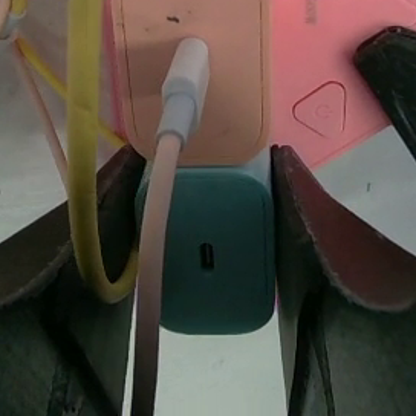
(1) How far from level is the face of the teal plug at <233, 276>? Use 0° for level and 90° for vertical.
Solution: 26°.
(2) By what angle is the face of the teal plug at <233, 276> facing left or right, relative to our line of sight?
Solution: 5° right.
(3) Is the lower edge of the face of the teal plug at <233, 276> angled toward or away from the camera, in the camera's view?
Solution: Away.
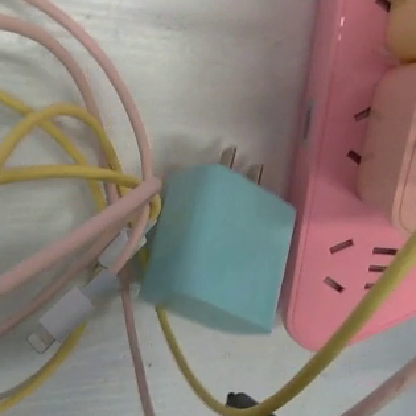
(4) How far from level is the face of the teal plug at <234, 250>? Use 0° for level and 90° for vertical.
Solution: 19°.
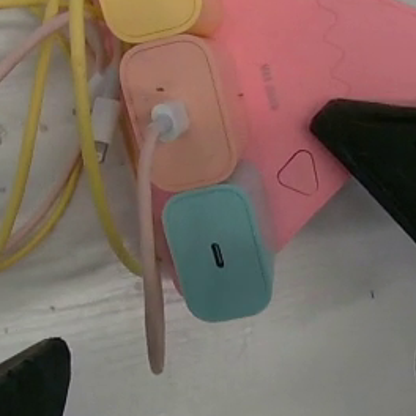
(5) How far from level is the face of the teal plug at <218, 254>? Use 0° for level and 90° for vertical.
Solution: 29°.
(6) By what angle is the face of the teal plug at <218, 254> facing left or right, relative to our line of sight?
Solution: 5° left.
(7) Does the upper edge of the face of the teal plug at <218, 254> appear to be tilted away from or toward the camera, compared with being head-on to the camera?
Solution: Toward.
